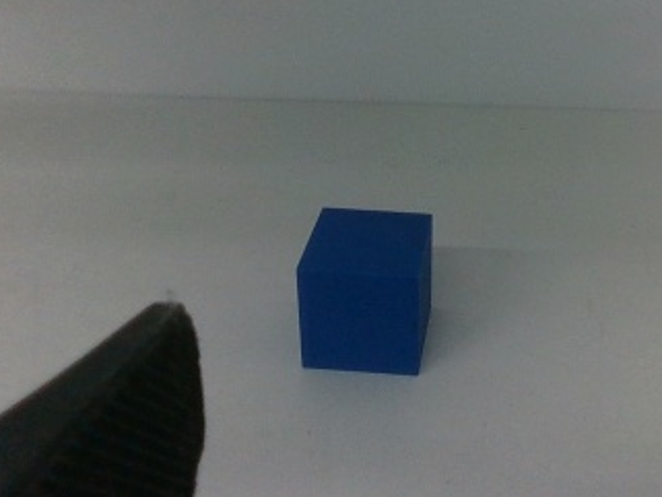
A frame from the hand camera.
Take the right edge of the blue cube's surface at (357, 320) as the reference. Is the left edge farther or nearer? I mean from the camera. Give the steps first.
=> Normal (right, down, forward): (-0.19, 0.58, -0.79)
Result: farther
